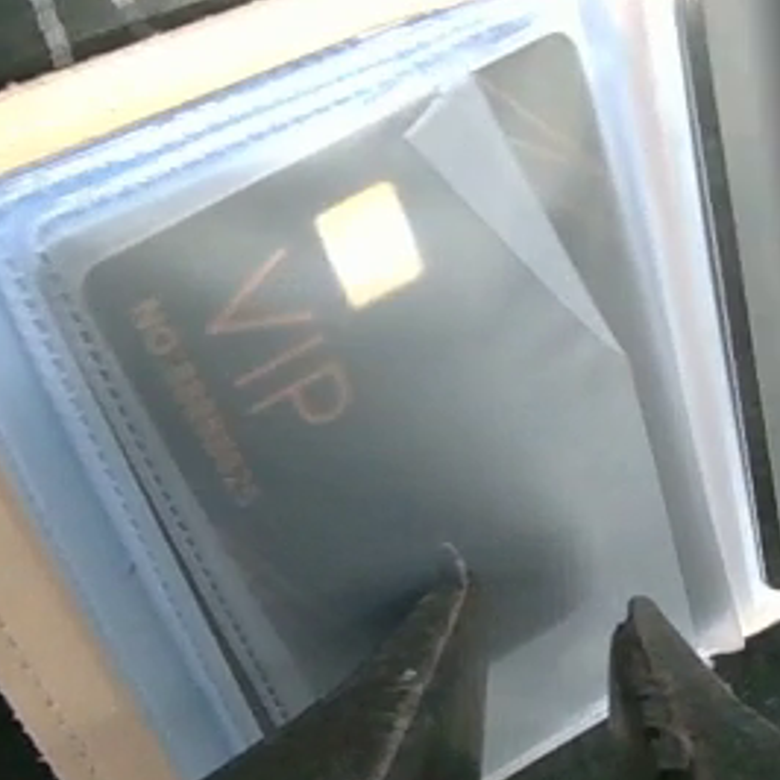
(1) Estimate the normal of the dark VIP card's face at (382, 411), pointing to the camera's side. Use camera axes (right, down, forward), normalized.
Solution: x=0.31, y=0.36, z=-0.88
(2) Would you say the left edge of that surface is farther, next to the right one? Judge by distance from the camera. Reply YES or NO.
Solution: NO
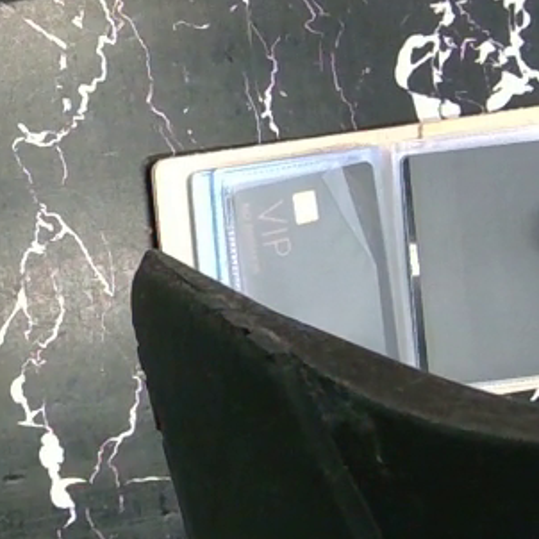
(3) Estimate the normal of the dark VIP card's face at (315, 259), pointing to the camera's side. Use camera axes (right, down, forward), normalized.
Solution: x=0.47, y=0.15, z=-0.87
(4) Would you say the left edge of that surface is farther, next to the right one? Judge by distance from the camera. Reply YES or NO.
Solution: NO
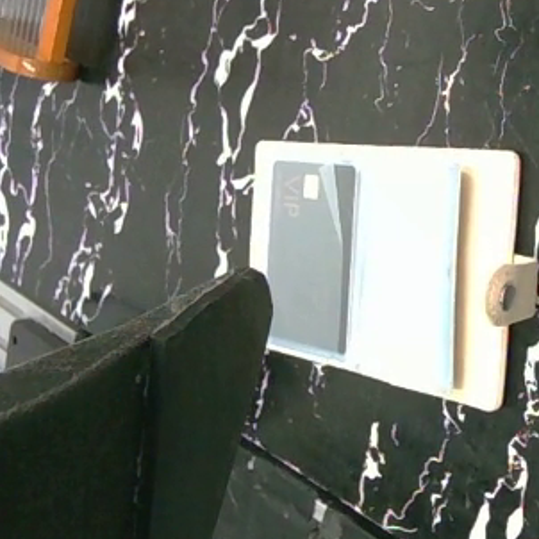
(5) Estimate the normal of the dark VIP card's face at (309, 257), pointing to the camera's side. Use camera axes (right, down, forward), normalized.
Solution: x=-0.77, y=0.07, z=-0.63
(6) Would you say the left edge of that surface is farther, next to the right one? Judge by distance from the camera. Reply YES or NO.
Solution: YES
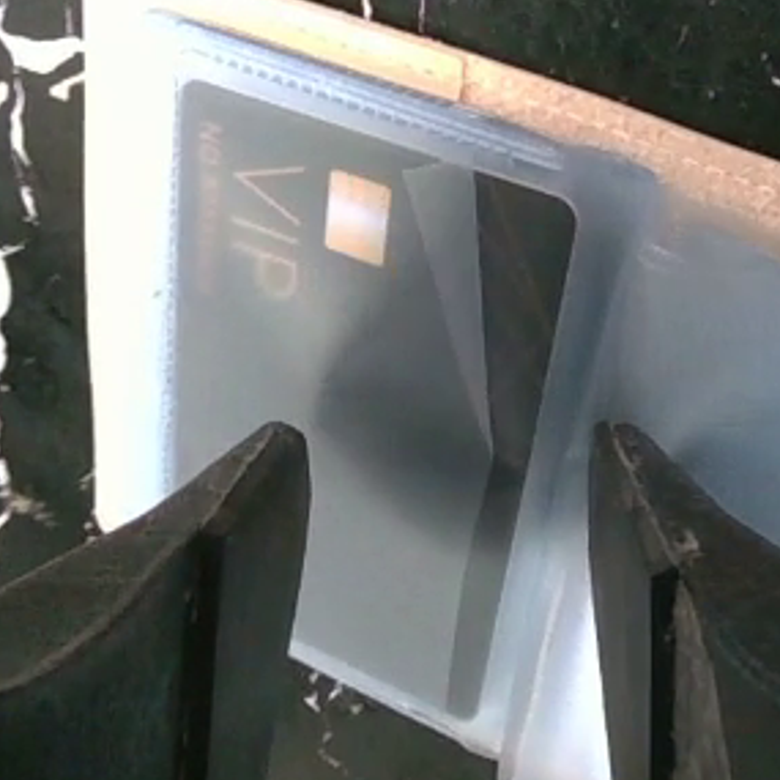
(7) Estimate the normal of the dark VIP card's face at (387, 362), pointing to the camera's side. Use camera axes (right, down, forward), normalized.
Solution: x=-0.53, y=0.41, z=-0.74
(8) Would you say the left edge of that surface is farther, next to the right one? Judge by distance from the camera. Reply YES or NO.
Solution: YES
